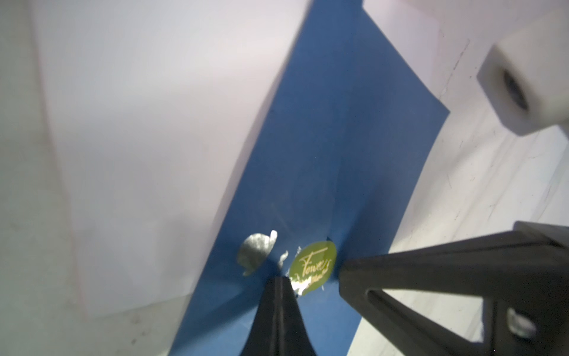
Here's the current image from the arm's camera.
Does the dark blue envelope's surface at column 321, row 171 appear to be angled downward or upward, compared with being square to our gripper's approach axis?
Upward.
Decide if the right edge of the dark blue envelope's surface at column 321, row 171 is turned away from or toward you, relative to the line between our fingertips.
Away from me.
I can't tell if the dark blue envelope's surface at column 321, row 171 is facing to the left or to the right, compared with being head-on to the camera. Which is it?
To the right.
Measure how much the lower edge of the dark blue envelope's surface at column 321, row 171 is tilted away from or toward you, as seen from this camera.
Away from me by 12 deg.
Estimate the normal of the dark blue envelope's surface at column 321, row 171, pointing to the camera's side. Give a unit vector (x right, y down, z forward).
(0.43, 0.20, -0.88)
